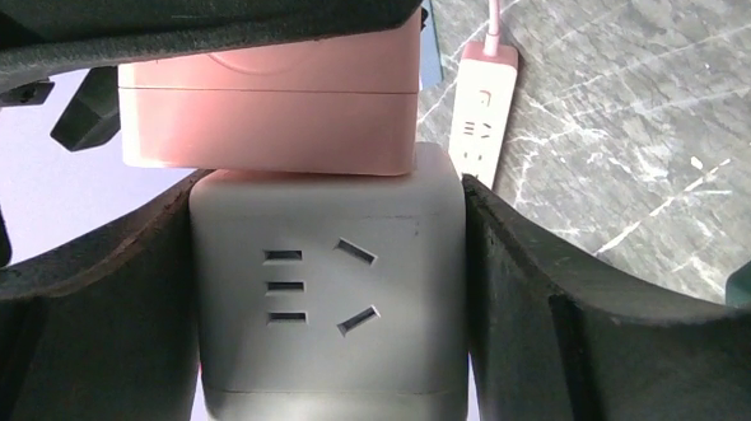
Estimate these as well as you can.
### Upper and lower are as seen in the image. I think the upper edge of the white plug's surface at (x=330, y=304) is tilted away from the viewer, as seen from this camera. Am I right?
no

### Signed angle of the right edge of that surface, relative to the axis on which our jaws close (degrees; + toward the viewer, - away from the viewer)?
3

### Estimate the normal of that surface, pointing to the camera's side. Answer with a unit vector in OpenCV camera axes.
[-0.04, 0.31, -0.95]

